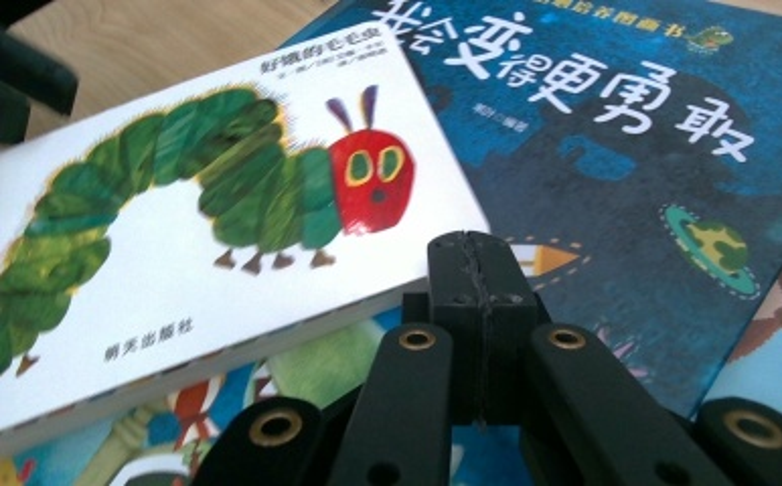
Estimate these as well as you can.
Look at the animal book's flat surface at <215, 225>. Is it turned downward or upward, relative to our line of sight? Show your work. Normal (right, down, forward): [-0.24, -0.52, -0.82]
Result: up
